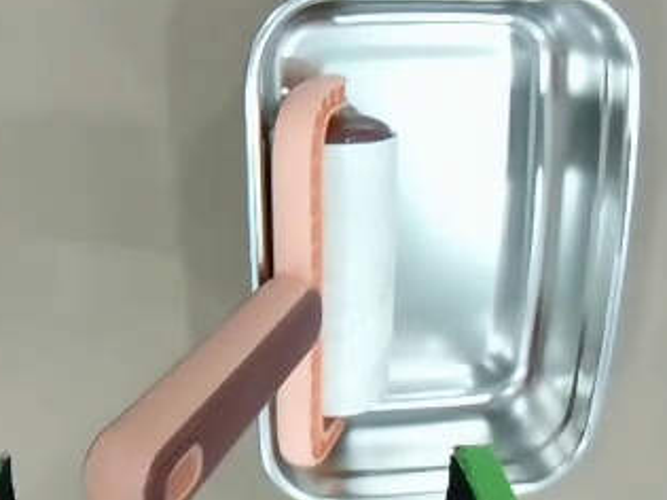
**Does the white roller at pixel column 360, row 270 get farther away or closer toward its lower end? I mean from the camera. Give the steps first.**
Ends: lower column 352, row 417; upper column 364, row 123
Axis, upper to lower (right, down, forward): [-0.03, 0.96, 0.27]
Result: Farther away

